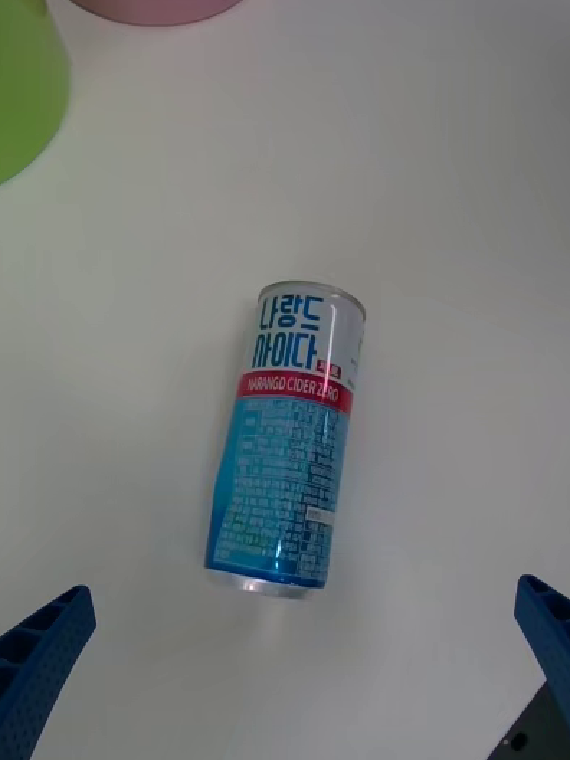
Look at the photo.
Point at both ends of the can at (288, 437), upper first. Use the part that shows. (317, 282) and (259, 593)
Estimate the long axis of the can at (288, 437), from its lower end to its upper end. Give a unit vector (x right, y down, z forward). [0.19, -0.94, 0.27]
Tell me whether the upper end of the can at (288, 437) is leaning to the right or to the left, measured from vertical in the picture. Right.
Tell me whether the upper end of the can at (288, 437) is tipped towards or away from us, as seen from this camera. Away.
